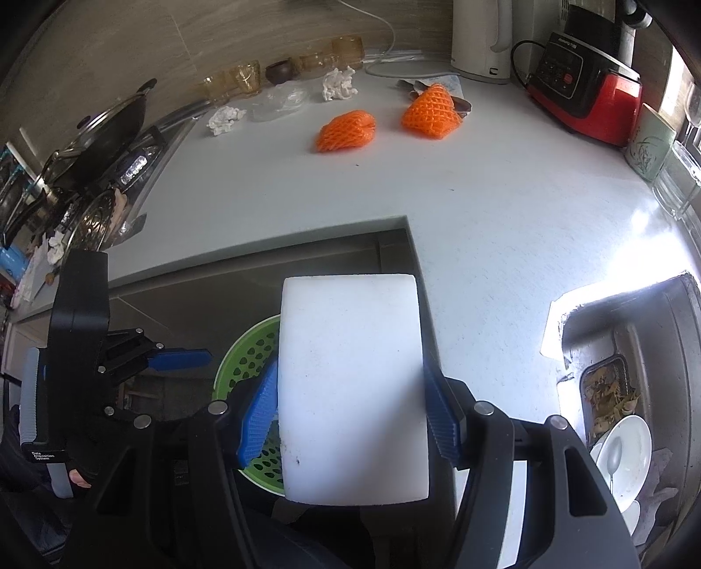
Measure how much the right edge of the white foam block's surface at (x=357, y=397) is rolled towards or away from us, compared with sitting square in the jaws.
towards by 1°
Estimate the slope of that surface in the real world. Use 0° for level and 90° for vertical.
9°
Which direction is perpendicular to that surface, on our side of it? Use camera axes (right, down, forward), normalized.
x=-0.02, y=-0.42, z=-0.91
